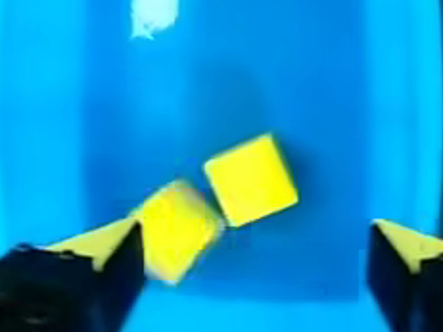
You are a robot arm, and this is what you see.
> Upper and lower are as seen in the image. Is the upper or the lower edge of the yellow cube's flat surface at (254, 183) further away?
The lower edge
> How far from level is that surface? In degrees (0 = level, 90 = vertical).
2°
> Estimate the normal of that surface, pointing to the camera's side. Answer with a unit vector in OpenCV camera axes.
x=-0.13, y=0.15, z=-0.98
